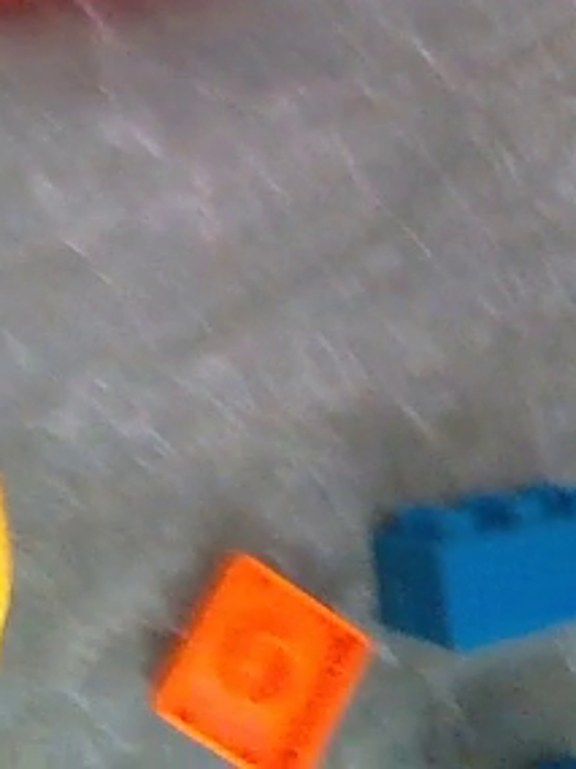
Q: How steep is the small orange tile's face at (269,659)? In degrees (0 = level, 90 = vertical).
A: 2°
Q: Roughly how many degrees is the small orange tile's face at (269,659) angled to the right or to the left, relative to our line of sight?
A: right by 19°
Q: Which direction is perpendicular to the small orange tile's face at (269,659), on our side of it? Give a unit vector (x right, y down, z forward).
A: (0.33, -0.05, -0.94)
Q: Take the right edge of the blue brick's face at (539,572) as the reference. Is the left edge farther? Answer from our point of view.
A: no
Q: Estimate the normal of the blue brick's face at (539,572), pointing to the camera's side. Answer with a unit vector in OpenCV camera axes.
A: (0.35, -0.04, -0.94)
